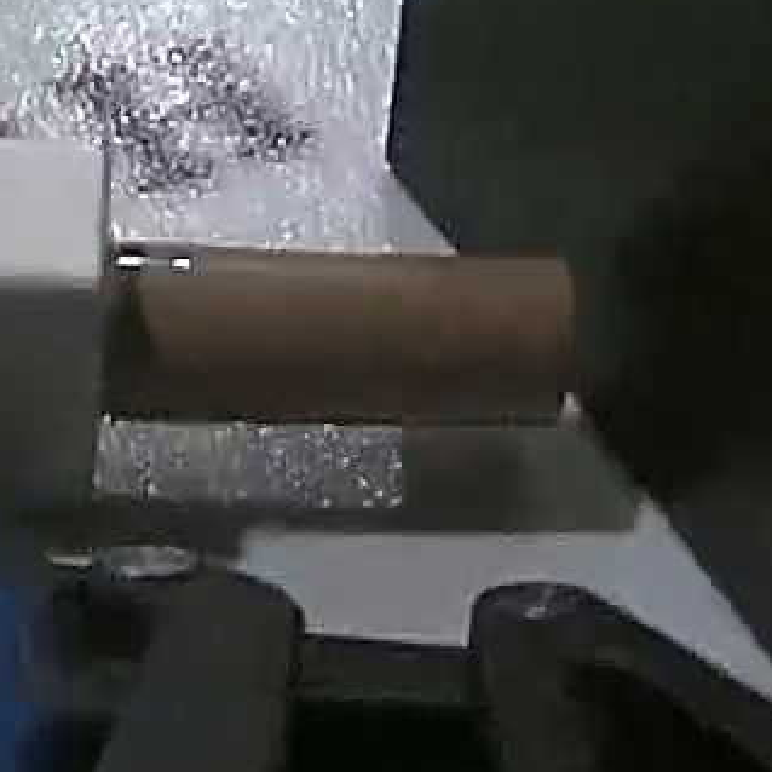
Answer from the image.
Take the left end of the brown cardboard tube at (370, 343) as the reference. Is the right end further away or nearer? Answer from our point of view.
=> Further away
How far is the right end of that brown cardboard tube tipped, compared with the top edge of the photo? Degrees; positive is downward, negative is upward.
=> 1
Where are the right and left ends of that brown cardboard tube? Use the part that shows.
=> (625, 344) and (113, 338)
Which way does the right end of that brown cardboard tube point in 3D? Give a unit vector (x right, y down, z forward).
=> [0.99, 0.03, 0.17]
